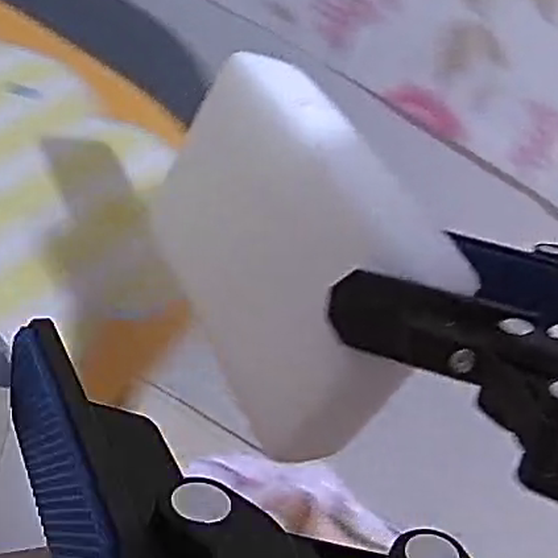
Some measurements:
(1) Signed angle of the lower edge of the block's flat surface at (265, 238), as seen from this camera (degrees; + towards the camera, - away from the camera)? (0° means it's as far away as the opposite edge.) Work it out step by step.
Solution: Normal (right, down, forward): (-0.64, -0.05, -0.77)
Result: 6
